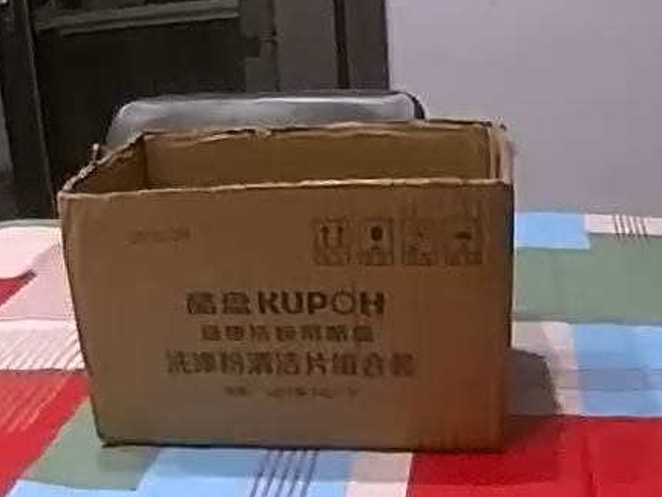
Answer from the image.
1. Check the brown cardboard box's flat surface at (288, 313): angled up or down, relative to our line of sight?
Down
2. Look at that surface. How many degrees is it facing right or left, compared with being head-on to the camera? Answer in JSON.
{"direction": "left", "degrees": 11}
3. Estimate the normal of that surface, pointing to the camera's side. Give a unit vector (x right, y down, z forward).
[-0.14, 0.35, -0.93]
